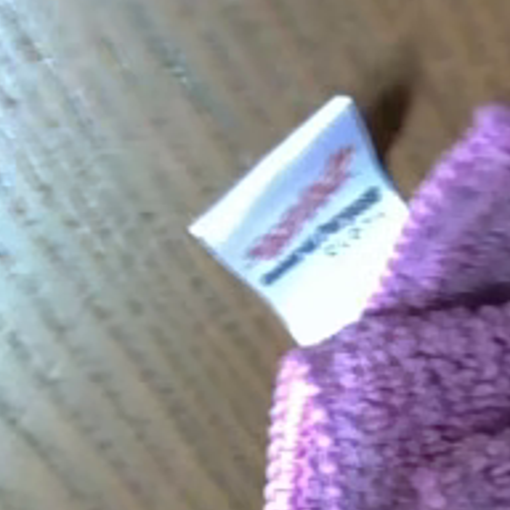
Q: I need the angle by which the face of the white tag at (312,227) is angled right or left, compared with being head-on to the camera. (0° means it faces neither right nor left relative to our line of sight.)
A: left by 2°
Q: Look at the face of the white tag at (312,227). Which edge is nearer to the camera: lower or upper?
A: upper
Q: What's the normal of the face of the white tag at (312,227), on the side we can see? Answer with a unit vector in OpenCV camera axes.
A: x=-0.09, y=0.27, z=-0.96
